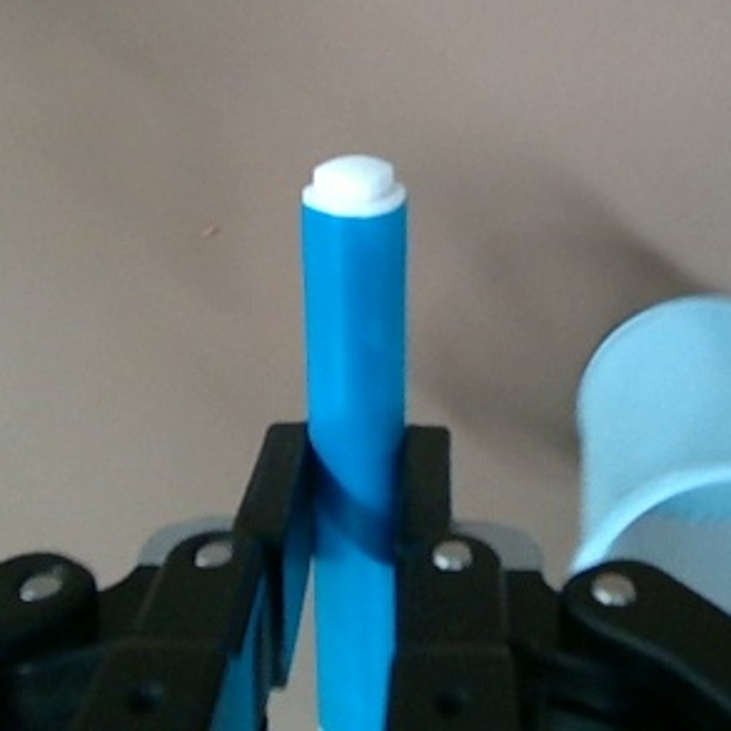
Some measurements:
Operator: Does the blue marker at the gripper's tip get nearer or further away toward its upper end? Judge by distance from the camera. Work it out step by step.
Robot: Ends: upper [361, 158]; lower [352, 730]
Axis, lower to upper (right, down, forward): (0.01, -0.87, -0.49)
Result: nearer
